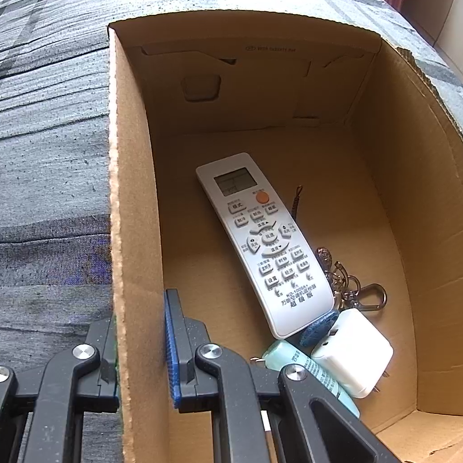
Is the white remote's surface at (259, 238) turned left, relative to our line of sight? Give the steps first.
Normal (right, down, forward): (0.08, -0.46, -0.88)
Result: No.

